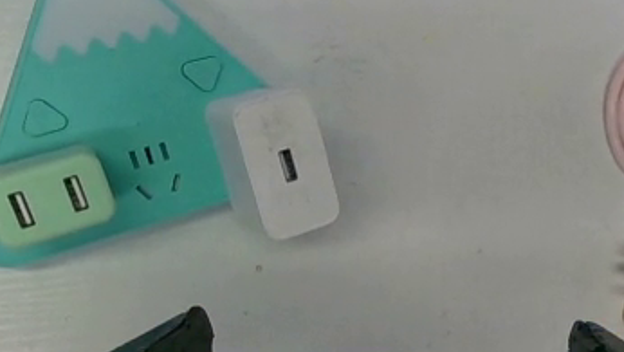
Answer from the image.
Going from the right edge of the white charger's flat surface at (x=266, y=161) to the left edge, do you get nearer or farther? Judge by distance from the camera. Nearer
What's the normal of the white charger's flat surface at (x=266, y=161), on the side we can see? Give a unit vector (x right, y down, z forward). [0.34, 0.08, -0.94]
